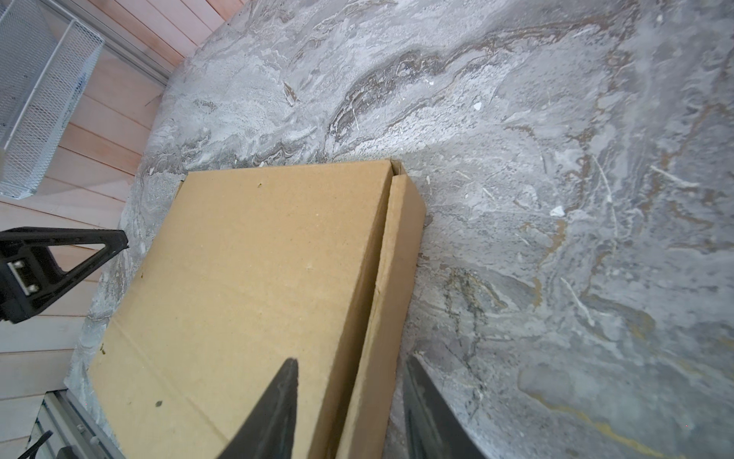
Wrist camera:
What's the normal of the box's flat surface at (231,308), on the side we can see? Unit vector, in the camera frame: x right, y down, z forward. x=-0.46, y=-0.35, z=-0.81
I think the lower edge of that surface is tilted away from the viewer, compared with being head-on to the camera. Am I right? no
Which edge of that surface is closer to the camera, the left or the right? the right edge
